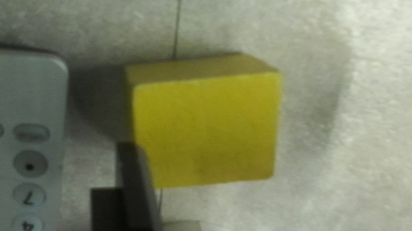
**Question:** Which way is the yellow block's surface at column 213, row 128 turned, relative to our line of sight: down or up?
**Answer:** down

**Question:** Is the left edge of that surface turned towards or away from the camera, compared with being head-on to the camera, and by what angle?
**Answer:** towards by 14°

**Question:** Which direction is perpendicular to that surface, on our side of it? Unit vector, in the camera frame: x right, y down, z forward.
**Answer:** (0.20, 0.43, -0.88)

